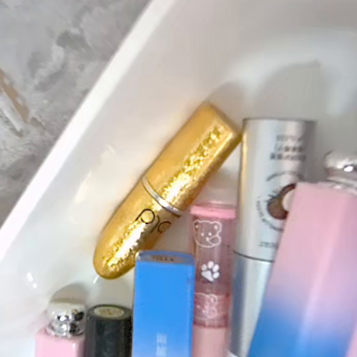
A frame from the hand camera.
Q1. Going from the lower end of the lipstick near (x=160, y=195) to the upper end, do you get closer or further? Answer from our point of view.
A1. closer

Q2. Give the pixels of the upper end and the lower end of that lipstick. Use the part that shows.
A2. (x=226, y=117) and (x=95, y=270)

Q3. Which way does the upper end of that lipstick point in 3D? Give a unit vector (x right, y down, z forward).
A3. x=0.64, y=-0.71, z=-0.29

